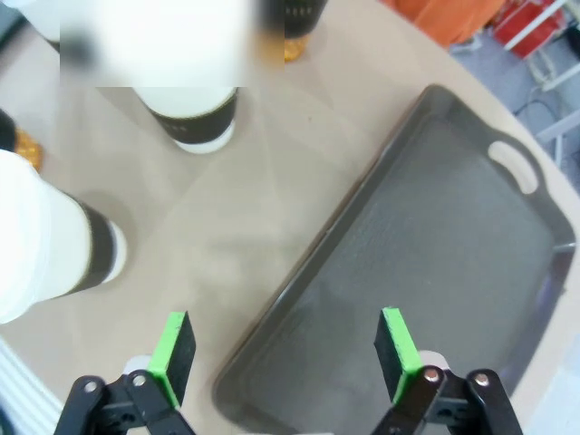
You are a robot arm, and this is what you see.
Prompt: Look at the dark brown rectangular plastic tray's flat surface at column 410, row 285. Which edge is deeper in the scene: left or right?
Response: The right edge.

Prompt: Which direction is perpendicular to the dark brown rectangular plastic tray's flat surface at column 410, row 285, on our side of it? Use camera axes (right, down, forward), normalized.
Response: x=0.13, y=-0.13, z=-0.98

